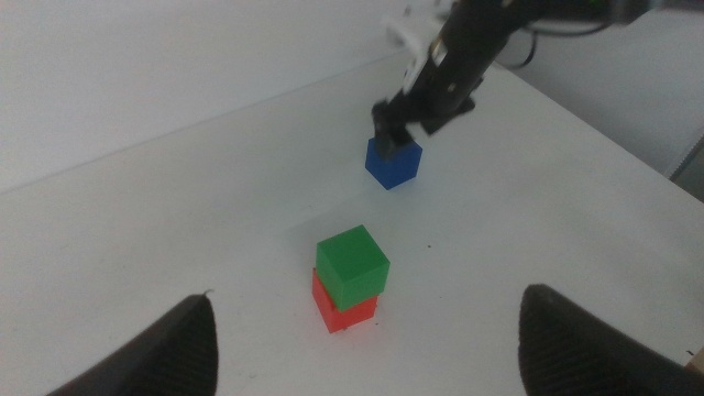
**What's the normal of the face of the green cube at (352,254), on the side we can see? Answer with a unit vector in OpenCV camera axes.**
x=0.04, y=-0.60, z=-0.80

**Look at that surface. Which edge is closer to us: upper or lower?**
lower

